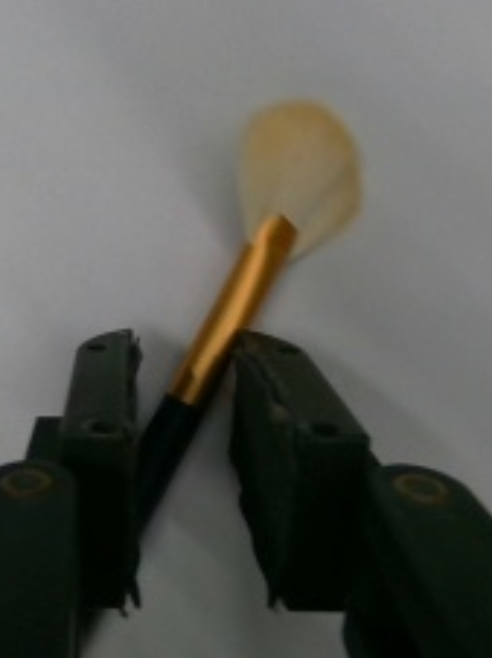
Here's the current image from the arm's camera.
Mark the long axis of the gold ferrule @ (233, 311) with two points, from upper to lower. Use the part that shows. (285, 218) and (181, 401)
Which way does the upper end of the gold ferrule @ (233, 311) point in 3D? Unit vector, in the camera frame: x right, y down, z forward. [0.47, -0.86, 0.20]
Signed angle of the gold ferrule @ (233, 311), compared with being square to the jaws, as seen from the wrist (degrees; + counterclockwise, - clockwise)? -32
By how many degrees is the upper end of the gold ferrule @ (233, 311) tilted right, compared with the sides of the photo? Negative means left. 30
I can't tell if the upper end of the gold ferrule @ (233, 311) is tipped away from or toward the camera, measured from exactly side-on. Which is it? Away from the camera.
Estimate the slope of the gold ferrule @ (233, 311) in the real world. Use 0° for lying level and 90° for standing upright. 2 degrees.
